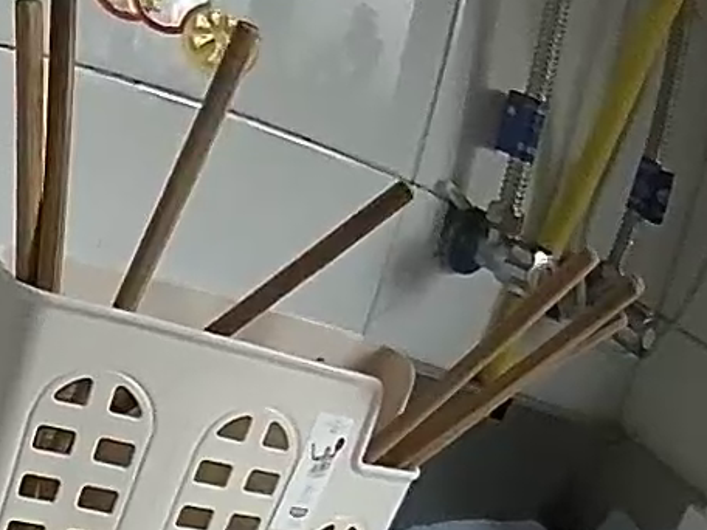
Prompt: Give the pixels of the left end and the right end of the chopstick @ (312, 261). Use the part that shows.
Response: (212, 336) and (411, 186)

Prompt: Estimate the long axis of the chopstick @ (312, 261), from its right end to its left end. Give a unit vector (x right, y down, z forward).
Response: x=-0.80, y=0.59, z=0.09

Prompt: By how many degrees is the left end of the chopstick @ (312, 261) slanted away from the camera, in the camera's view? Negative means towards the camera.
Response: 7

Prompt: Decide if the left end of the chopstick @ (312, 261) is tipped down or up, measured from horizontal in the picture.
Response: Down

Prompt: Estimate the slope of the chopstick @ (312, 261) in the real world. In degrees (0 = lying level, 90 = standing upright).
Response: 58 degrees

